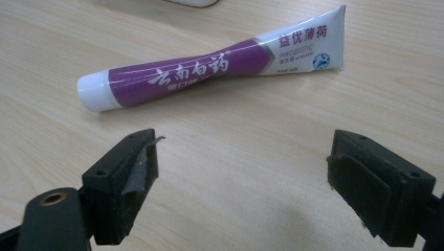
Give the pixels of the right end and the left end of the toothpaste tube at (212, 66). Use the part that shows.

(347, 36) and (80, 97)

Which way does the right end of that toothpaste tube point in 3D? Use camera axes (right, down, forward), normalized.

x=0.97, y=-0.24, z=0.06

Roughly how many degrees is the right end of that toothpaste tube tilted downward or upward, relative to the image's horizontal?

up by 13 degrees

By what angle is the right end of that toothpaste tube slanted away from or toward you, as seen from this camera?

away by 6 degrees

